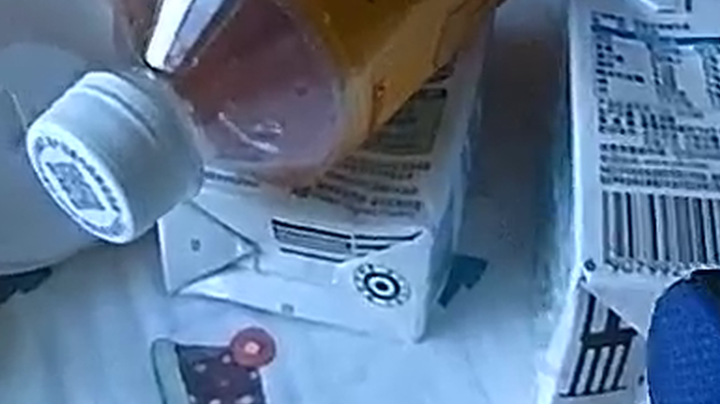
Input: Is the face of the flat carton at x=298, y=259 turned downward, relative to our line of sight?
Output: Yes
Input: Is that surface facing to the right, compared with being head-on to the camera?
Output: No
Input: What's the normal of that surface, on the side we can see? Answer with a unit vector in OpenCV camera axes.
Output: x=-0.23, y=0.68, z=-0.70
